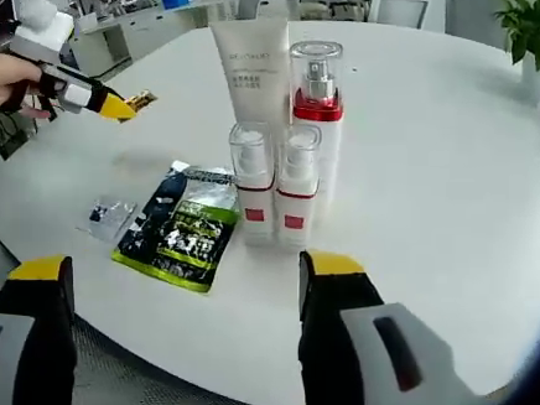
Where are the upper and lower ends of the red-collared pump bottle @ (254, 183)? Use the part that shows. (247, 122) and (259, 244)
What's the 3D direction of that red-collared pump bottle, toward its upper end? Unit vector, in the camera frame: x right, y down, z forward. (-0.04, -0.73, -0.68)
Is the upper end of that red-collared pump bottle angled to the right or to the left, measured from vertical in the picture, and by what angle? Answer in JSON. {"direction": "left", "degrees": 6}
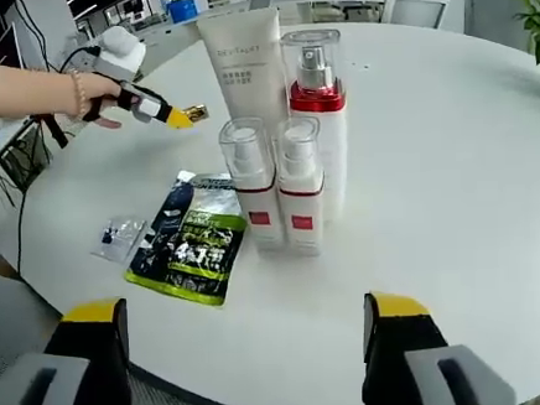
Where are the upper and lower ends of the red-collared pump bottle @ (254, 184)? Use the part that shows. (237, 118) and (271, 250)
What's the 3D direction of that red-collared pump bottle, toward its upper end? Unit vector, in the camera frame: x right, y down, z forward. (-0.16, -0.73, -0.66)
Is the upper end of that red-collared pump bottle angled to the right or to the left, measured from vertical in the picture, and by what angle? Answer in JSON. {"direction": "left", "degrees": 14}
